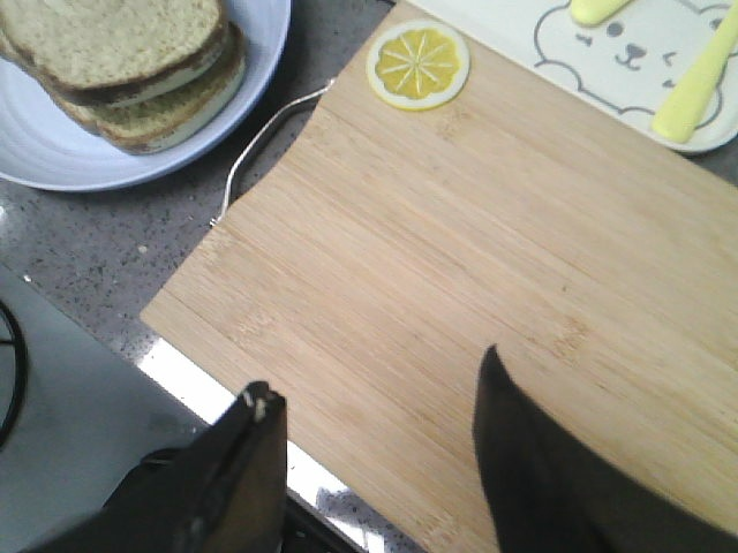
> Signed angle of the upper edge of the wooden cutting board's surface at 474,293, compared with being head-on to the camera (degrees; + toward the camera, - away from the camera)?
-14
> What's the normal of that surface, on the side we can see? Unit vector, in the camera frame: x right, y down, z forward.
[-0.06, -0.27, -0.96]
